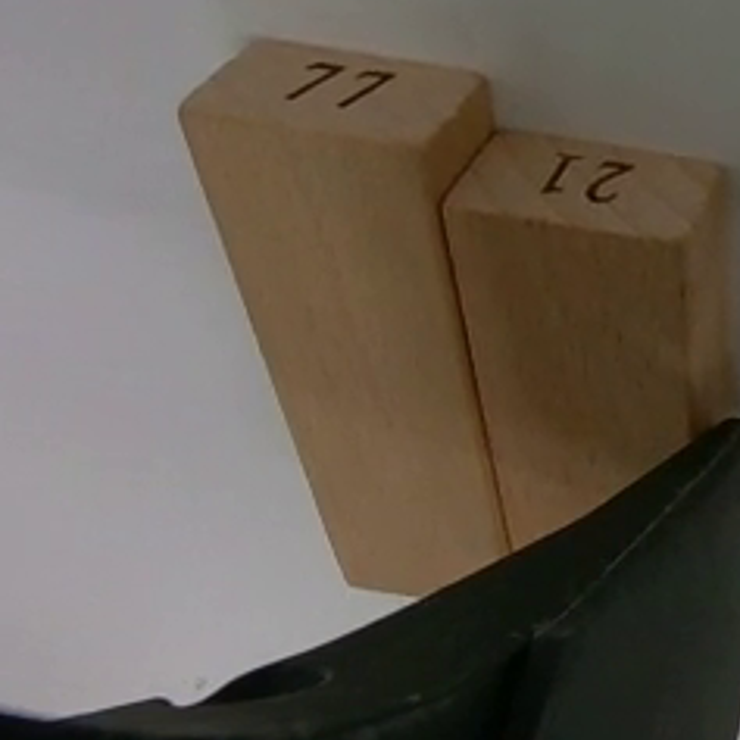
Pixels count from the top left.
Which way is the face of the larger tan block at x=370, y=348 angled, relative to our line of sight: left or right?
Left
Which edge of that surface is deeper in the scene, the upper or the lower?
The lower edge
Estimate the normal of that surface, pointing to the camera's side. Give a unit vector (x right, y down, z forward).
x=-0.43, y=0.66, z=-0.62
